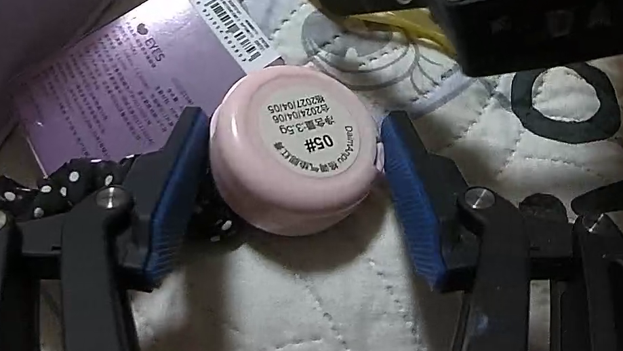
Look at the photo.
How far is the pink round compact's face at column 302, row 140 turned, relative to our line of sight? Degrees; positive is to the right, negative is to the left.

20

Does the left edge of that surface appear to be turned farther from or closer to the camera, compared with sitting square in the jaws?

closer to the camera

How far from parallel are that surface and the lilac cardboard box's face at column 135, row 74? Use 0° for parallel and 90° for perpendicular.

16 degrees

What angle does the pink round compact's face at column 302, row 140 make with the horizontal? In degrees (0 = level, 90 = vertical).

19 degrees

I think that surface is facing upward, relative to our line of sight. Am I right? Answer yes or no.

yes

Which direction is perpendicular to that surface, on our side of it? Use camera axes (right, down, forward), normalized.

[0.32, -0.38, -0.87]

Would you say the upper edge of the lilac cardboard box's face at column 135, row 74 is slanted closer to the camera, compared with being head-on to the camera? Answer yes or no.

no

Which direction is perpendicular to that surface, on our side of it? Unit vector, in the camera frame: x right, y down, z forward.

[0.18, -0.16, -0.97]

